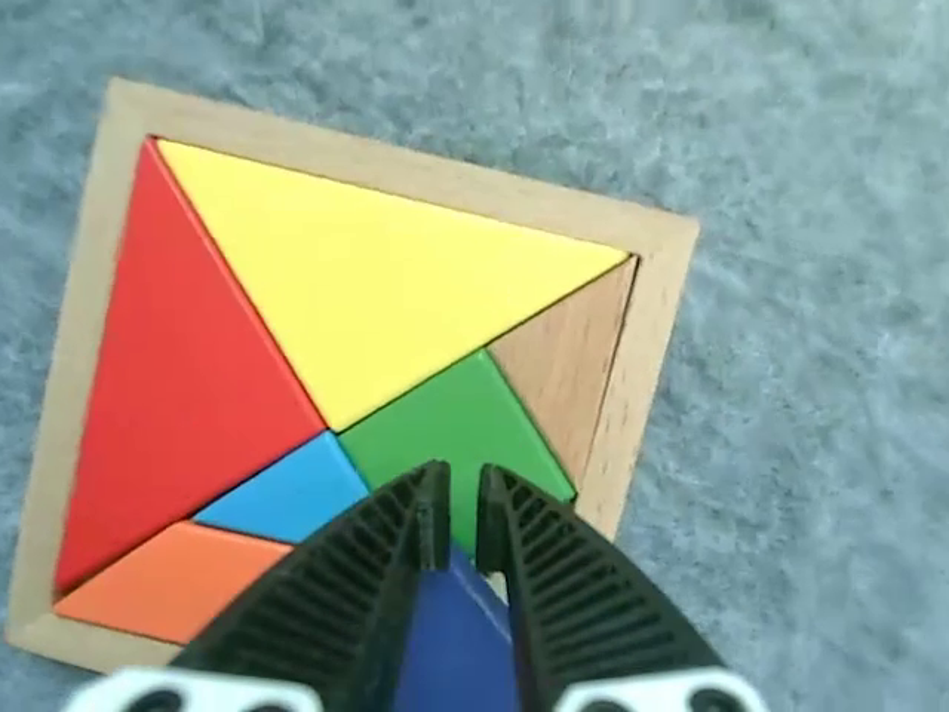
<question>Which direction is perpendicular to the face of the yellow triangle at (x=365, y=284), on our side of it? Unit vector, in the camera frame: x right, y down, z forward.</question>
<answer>[-0.05, 0.00, -1.00]</answer>
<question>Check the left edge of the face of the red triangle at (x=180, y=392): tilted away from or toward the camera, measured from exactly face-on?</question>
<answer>away</answer>
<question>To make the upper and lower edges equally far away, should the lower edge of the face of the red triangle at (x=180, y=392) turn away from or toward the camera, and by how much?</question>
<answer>turn it 5° toward the camera</answer>
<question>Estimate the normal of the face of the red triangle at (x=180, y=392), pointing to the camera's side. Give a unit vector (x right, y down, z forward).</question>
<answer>[-0.10, 0.03, -0.99]</answer>
